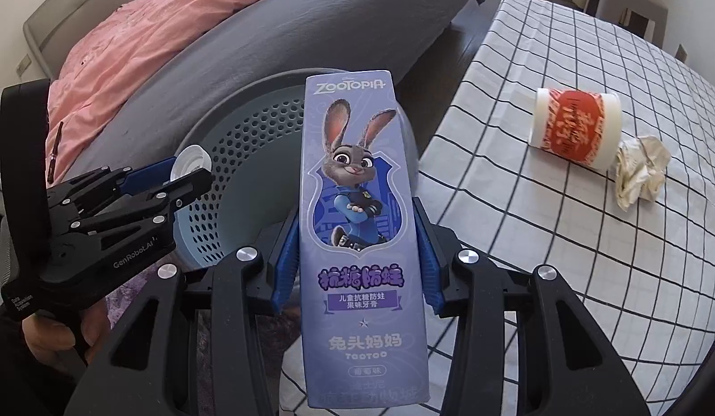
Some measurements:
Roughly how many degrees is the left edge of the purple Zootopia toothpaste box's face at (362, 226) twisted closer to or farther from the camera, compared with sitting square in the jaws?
3° farther from the camera.
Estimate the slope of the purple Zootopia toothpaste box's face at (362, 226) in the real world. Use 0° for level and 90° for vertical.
9°.
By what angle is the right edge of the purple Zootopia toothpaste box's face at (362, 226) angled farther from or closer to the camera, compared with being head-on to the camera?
2° closer to the camera.
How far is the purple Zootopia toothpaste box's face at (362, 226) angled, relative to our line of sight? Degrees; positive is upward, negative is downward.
12
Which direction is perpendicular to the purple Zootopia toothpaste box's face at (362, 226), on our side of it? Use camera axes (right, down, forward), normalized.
x=-0.05, y=-0.27, z=-0.96
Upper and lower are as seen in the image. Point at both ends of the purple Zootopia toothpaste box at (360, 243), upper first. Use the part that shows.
(350, 72) and (369, 408)
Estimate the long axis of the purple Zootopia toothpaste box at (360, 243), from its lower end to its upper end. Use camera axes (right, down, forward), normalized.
x=-0.05, y=-0.96, z=0.28
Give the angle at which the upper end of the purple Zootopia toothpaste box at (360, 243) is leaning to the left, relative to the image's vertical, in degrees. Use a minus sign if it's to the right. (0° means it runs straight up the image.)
3
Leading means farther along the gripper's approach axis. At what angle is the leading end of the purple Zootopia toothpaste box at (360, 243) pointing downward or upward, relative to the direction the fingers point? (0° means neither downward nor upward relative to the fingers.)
43° upward.
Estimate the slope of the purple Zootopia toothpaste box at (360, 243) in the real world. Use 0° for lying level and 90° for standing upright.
7°.
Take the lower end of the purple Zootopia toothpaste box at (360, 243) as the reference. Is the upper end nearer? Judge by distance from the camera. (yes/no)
No.
